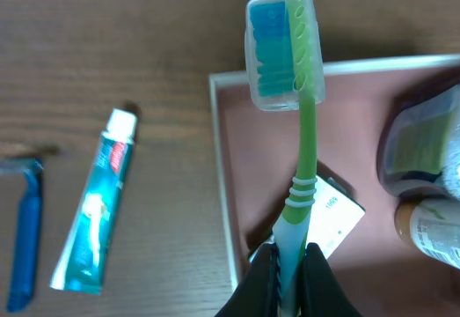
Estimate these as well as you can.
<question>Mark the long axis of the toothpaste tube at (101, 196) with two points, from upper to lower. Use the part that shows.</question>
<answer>(126, 112) and (71, 293)</answer>
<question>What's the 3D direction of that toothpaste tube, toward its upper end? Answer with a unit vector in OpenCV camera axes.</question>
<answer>(0.28, -0.96, -0.02)</answer>
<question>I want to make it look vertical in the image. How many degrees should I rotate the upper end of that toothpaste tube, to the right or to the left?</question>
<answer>turn it 17 degrees left</answer>
